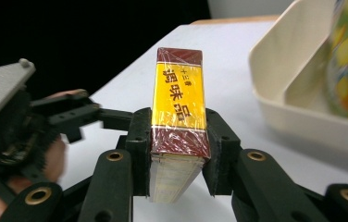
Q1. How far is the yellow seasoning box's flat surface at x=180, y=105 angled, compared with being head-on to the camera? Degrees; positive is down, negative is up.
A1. -34

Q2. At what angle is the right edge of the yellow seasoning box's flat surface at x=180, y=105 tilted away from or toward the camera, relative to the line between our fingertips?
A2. away by 2 degrees

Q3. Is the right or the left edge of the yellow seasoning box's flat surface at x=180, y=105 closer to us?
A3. left

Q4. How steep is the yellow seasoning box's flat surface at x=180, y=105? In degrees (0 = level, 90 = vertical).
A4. 31 degrees

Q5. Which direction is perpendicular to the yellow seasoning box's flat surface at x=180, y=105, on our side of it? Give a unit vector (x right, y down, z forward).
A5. (0.12, -0.54, -0.83)

